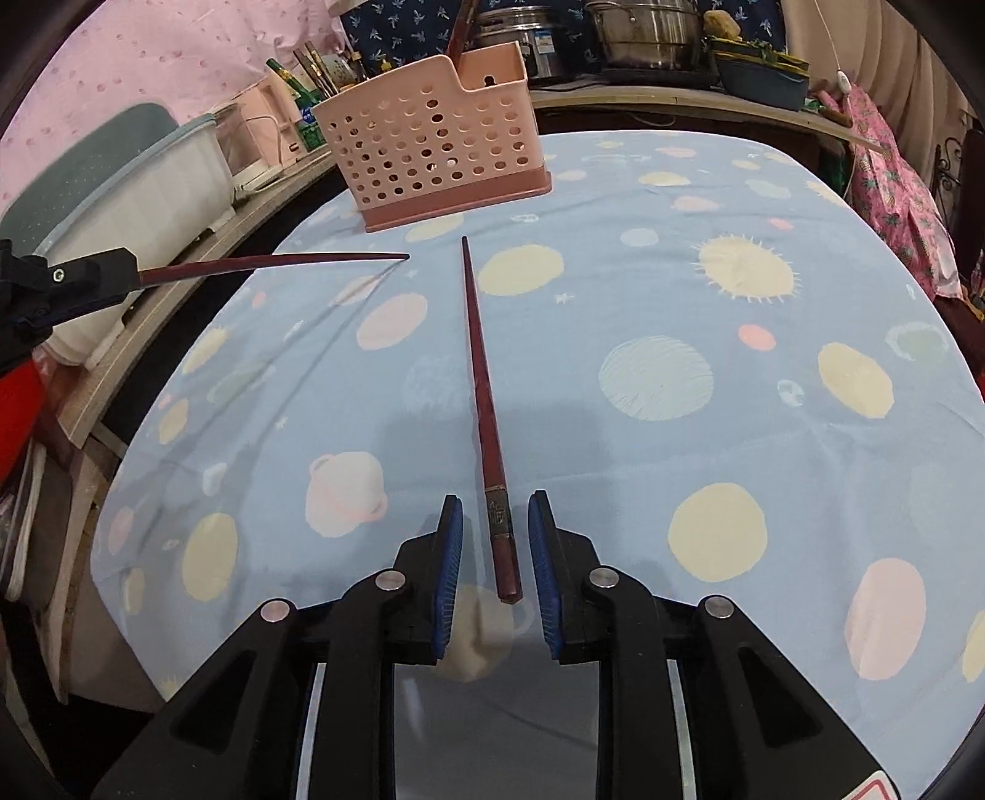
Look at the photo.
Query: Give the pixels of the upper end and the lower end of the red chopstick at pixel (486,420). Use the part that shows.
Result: (463,236) and (511,604)
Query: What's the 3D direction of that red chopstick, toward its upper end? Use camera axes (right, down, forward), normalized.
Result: x=-0.11, y=-0.74, z=0.66
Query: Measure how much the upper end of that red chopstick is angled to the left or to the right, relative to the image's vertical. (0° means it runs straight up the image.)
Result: 7° left
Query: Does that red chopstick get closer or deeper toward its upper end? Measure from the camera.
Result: Deeper
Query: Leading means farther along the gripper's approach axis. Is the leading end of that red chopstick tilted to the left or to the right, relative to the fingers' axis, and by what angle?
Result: 8° left
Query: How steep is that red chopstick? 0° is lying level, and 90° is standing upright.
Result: 1°
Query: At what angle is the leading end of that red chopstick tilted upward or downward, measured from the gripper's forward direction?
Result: 36° up
